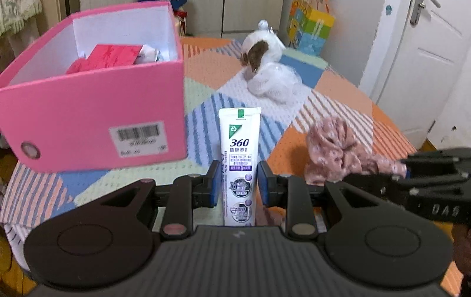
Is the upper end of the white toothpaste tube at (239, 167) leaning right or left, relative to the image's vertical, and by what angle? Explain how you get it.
Ends: upper (240, 107); lower (239, 226)
Result: 0 degrees
